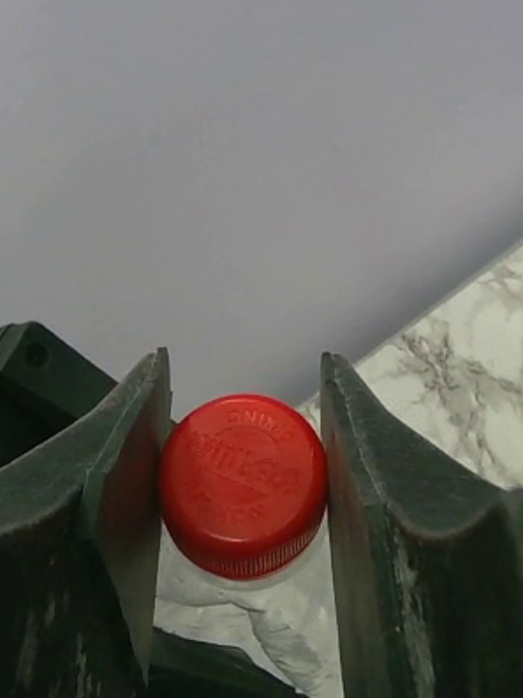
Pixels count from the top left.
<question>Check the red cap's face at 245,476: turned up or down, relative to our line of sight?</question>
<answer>up</answer>
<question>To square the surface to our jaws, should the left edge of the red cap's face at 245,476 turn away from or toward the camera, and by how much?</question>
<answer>0°</answer>
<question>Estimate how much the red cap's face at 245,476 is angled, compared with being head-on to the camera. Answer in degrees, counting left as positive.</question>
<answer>3</answer>
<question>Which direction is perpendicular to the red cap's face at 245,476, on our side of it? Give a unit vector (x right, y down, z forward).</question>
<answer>x=-0.03, y=-0.52, z=-0.85</answer>
